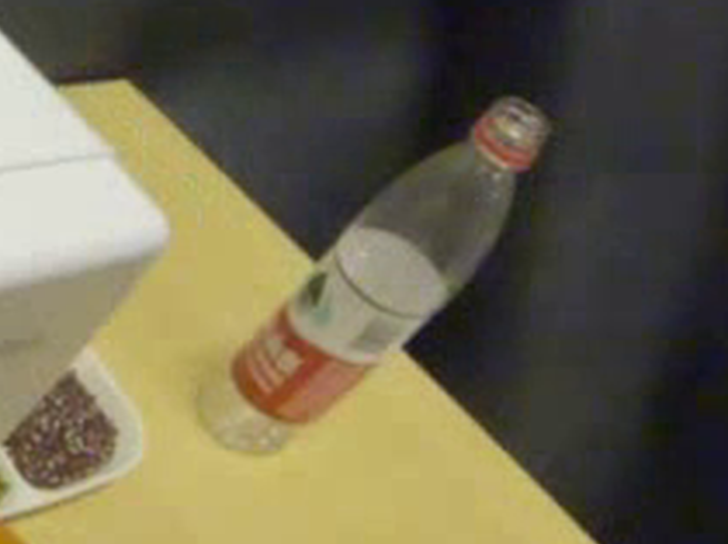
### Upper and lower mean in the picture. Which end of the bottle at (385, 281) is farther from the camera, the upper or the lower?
The lower end

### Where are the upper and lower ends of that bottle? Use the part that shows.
(535, 108) and (215, 437)

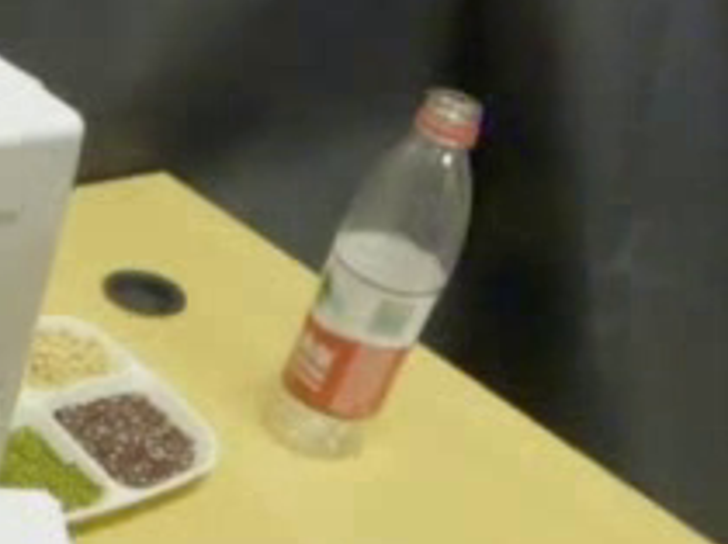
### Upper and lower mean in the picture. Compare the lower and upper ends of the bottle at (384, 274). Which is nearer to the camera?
The upper end

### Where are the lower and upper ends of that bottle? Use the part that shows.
(299, 452) and (455, 91)

